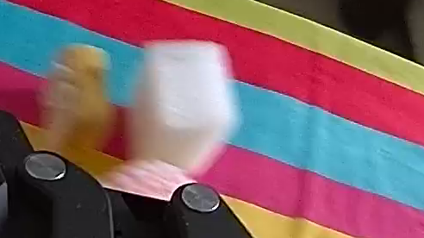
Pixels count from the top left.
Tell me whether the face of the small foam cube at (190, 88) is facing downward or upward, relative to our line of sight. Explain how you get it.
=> Normal (right, down, forward): x=0.38, y=-0.46, z=-0.80
Result: Up.
